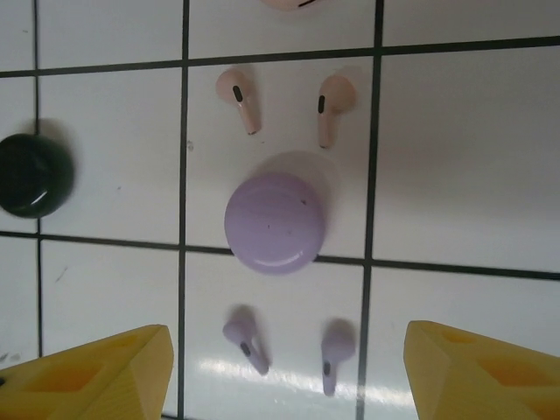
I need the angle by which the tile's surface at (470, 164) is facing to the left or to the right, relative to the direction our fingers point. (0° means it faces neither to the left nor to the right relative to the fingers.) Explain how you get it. Normal (right, down, forward): [-0.24, 0.04, -0.97]
Fingers: [0.00, -0.44, 0.90]
Result: 14° to the left
